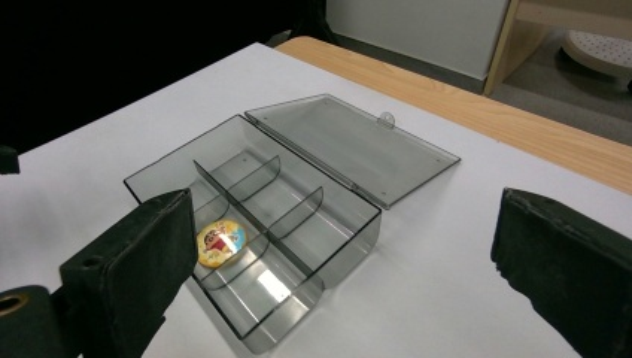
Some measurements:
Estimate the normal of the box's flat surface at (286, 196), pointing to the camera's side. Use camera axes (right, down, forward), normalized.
(-0.08, -0.69, -0.72)

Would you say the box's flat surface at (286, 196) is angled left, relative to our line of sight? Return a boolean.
True

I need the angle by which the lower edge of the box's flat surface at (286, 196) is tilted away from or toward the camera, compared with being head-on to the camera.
Toward by 41°

